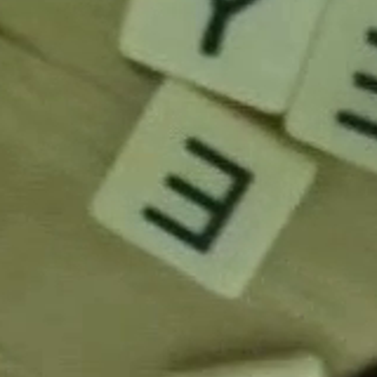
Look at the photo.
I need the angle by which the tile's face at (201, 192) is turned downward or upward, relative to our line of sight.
23° down
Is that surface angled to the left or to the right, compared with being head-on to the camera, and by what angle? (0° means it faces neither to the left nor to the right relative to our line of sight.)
16° left
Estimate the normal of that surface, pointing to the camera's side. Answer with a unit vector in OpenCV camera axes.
x=-0.27, y=0.37, z=-0.89
